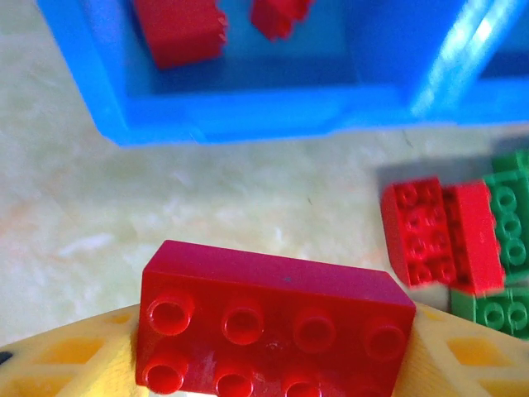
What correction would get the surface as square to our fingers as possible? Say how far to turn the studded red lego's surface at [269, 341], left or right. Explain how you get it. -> Normal (right, down, forward): (0.00, 0.19, -0.98)
Fingers: (0.02, -0.49, 0.87)
Result: turn it left by 1°
